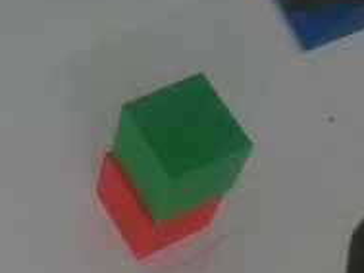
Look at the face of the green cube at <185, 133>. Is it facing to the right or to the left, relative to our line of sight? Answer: right
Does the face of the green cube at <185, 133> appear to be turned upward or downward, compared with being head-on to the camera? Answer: up
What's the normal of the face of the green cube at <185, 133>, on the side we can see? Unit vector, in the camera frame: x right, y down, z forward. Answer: [0.17, -0.38, -0.91]
